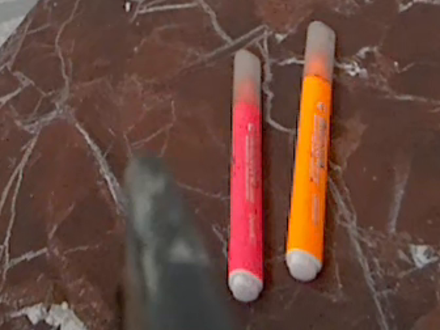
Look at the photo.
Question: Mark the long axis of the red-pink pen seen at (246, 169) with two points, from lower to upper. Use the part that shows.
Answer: (245, 301) and (247, 50)

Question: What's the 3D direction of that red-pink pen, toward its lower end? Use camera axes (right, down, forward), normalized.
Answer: x=-0.06, y=0.75, z=-0.66

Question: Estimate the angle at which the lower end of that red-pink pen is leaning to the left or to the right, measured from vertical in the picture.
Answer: 0 deg

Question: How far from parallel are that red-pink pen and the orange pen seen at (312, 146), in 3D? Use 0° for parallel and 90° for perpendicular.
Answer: 8 deg

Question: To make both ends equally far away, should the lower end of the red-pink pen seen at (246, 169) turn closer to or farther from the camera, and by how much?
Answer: turn it 41 deg farther from the camera

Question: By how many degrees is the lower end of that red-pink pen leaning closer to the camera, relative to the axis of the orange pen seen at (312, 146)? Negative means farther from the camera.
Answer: 5

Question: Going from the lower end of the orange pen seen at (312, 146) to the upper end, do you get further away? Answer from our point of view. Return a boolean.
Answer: true

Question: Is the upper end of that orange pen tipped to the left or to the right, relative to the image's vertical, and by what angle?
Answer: 5 deg right

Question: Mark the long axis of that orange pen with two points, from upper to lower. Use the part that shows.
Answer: (322, 23) and (301, 280)

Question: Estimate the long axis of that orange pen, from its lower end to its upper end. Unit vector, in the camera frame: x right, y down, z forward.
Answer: x=0.19, y=-0.78, z=0.59

